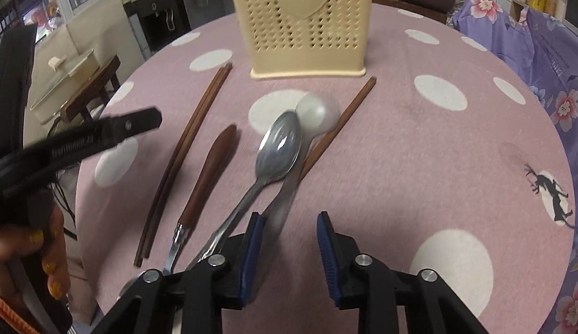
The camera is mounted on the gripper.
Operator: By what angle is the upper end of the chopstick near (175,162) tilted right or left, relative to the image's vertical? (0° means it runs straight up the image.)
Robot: right by 24°
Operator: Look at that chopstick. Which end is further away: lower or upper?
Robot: upper
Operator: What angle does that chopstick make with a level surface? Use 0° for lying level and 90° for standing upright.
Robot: 1°
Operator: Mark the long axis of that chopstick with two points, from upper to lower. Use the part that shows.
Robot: (230,62) and (138,268)
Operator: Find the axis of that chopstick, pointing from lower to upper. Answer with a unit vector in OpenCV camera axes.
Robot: [0.11, -0.82, 0.57]
